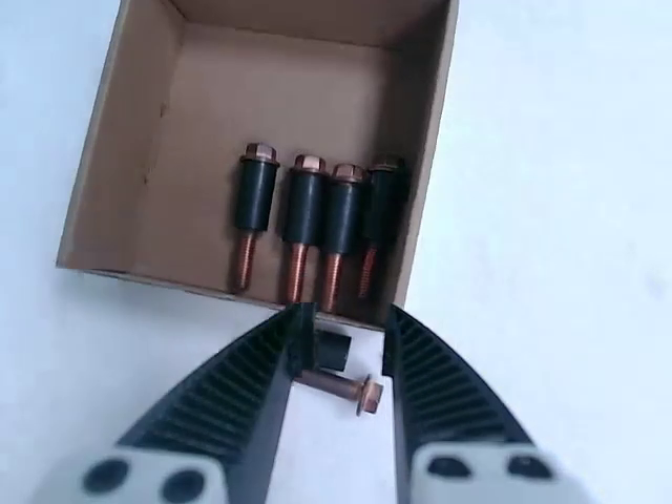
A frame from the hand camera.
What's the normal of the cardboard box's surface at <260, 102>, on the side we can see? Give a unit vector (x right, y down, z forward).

(-0.11, -0.12, -0.99)

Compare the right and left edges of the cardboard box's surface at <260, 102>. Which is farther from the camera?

The left edge.

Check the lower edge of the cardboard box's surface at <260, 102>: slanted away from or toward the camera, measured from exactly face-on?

Toward the camera.

